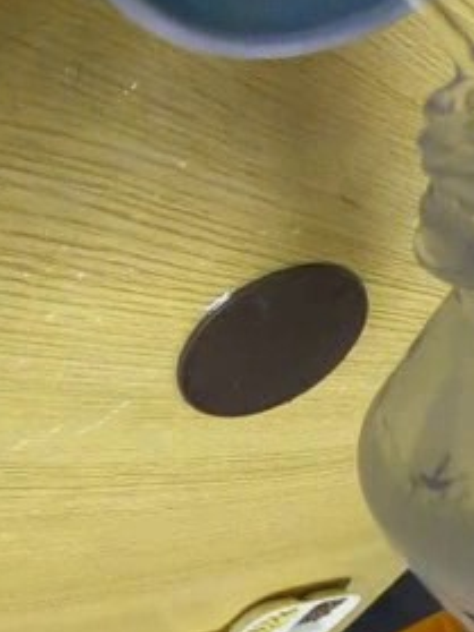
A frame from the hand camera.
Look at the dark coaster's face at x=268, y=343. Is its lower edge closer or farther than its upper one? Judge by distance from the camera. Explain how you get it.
Normal (right, down, forward): x=0.43, y=0.64, z=-0.63
Result: farther
